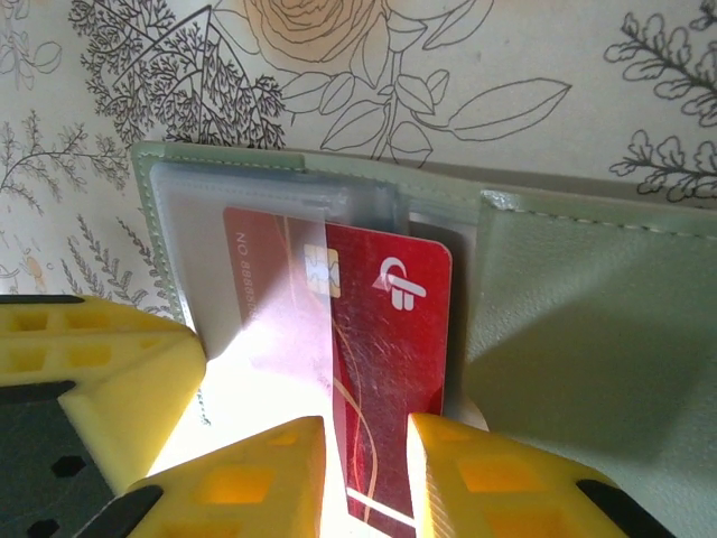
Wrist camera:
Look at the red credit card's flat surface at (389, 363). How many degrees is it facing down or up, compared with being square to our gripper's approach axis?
0 degrees

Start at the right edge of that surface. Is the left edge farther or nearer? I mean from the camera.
farther

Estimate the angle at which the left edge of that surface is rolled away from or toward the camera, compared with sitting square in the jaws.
30 degrees away

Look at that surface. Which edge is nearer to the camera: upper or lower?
upper

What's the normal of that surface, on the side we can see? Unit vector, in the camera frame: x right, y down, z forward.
[-0.49, 0.38, -0.78]

